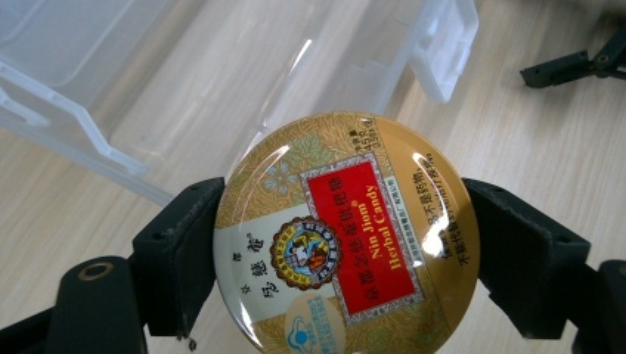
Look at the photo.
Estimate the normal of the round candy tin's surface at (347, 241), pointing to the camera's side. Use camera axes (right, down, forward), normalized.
x=0.03, y=-0.12, z=-0.99
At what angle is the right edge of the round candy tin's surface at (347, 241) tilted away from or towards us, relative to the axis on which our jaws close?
away by 2°
